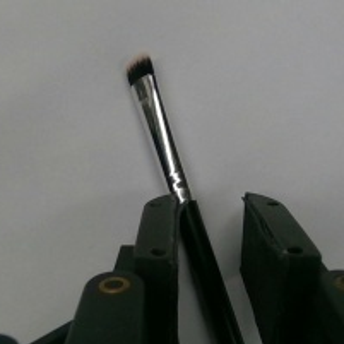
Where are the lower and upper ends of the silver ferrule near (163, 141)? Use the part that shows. (184, 202) and (140, 77)
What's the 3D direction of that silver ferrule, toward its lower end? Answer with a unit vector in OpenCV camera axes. [0.33, 0.92, -0.22]
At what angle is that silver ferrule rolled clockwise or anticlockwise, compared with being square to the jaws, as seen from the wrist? anticlockwise by 21°
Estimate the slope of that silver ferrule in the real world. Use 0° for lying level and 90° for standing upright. 0°
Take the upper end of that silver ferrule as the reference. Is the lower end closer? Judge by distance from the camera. yes
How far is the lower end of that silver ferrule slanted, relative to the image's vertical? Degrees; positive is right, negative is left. 20
